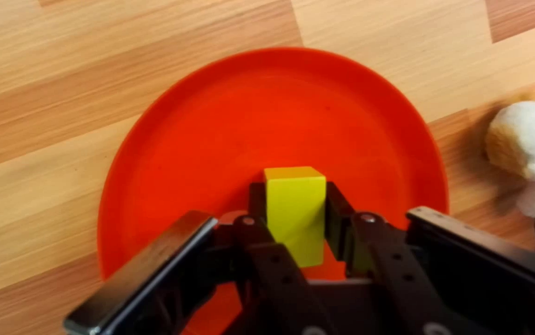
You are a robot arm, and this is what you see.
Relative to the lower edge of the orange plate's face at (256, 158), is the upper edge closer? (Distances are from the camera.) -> yes
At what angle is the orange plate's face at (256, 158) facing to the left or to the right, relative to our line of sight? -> right by 10 degrees
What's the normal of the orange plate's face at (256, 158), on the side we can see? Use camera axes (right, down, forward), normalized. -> x=0.20, y=0.17, z=-0.96
